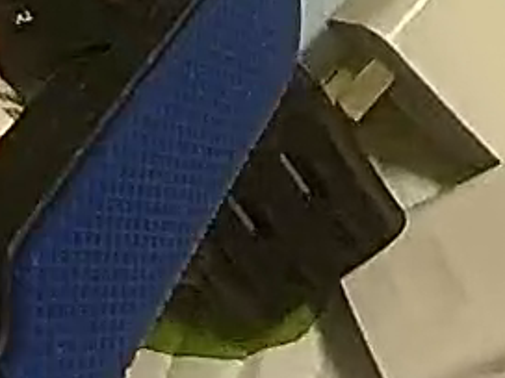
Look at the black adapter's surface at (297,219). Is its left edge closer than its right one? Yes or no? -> yes
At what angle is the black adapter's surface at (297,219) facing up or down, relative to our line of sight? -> down by 27 degrees
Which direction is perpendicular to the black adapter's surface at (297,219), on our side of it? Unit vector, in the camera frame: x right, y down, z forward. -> [0.23, 0.42, -0.88]
